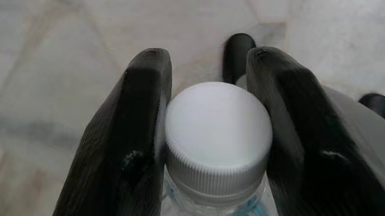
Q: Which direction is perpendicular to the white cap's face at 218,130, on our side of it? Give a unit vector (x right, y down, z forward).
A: x=-0.02, y=-0.62, z=-0.78
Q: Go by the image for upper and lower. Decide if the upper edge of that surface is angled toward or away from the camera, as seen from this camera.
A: away from the camera
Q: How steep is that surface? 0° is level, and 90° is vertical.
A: 48 degrees
